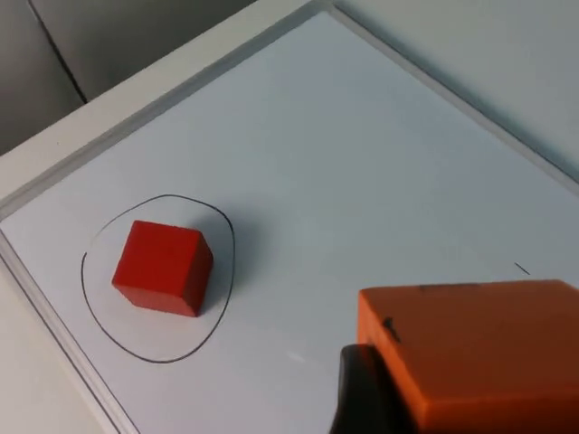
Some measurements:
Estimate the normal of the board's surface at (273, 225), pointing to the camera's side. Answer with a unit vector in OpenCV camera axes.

[-0.07, -0.50, -0.86]

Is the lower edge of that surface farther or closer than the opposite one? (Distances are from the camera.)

Closer.

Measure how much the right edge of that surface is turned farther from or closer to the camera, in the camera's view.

6° closer.

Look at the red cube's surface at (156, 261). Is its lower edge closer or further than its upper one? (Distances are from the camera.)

Closer.

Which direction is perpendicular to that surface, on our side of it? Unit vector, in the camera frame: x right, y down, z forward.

[-0.06, -0.41, -0.91]

